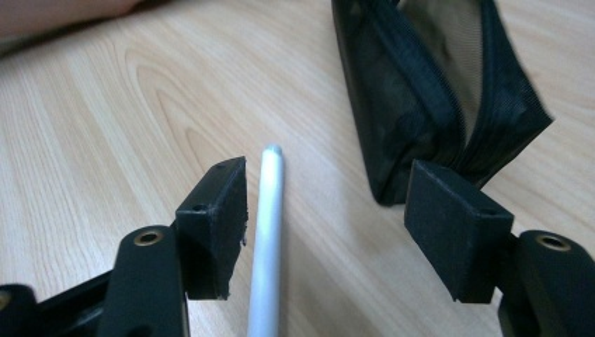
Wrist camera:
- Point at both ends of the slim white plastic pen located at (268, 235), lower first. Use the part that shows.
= (263, 336) and (272, 145)
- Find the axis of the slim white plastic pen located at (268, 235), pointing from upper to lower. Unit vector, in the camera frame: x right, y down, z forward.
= x=0.01, y=0.81, z=-0.59
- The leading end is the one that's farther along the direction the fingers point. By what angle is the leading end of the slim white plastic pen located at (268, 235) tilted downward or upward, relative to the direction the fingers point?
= up by 37 degrees
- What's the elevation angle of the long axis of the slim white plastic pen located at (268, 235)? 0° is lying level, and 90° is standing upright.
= 1 degree
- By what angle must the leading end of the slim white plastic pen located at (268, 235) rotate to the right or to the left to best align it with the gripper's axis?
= turn it right by 1 degree
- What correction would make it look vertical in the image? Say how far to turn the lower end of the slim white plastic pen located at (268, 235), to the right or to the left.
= turn it right by 3 degrees
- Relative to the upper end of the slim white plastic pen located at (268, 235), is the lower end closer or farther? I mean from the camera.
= closer
